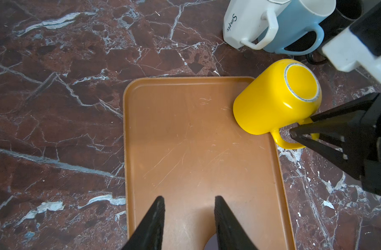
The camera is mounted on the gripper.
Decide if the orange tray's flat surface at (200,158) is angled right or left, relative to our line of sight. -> right
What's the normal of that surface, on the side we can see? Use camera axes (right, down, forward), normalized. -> [0.20, -0.17, -0.96]
